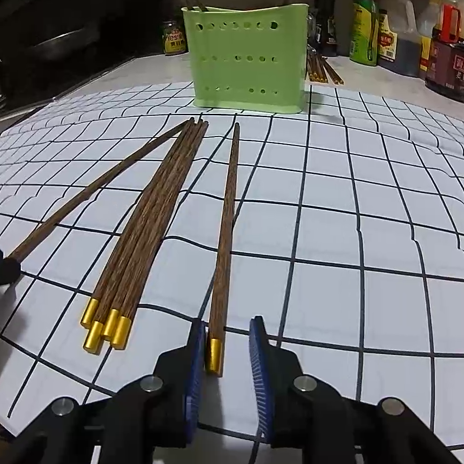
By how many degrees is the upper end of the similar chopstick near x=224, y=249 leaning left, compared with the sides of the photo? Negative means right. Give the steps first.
Ends: upper x=236, y=123; lower x=212, y=376
Result: -6

